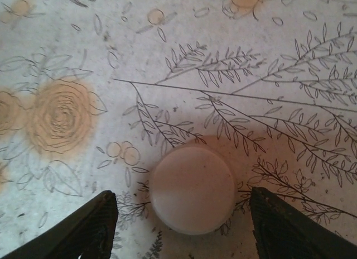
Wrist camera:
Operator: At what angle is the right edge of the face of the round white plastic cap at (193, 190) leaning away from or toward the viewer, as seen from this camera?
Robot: 4 degrees toward
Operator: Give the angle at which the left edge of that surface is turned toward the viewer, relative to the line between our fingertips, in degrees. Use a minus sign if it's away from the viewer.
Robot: -7
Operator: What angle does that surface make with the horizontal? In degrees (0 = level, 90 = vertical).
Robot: 2 degrees
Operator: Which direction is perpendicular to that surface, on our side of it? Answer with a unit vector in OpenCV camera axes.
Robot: x=-0.14, y=-0.15, z=-0.98
